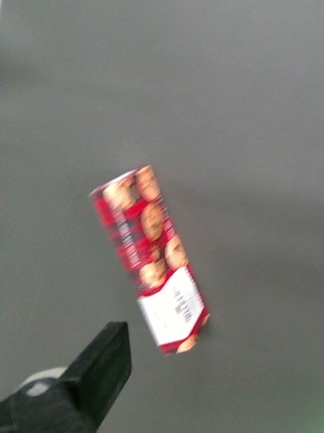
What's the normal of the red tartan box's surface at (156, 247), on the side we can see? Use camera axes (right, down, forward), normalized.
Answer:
(0.75, -0.20, -0.63)
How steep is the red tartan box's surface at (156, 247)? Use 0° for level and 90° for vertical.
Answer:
75°.
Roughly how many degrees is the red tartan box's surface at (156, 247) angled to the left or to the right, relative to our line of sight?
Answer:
49° right.
